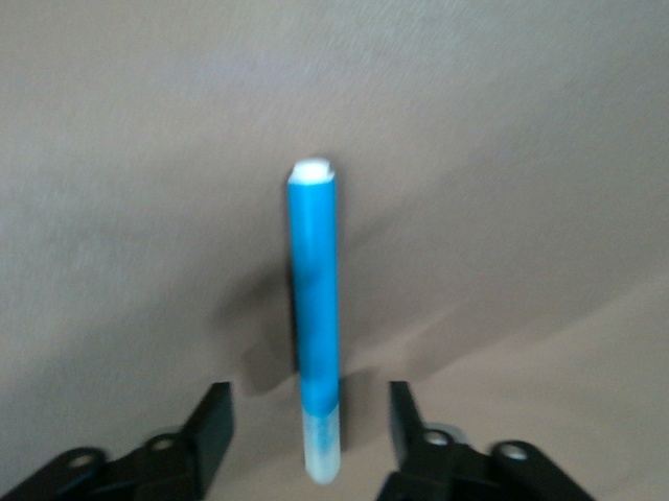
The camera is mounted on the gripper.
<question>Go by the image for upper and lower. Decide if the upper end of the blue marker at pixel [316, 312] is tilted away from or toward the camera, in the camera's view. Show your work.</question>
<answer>Ends: upper [308, 159]; lower [325, 483]
Axis, lower to upper (right, down, forward): x=-0.03, y=-0.94, z=-0.33
Result: toward the camera</answer>
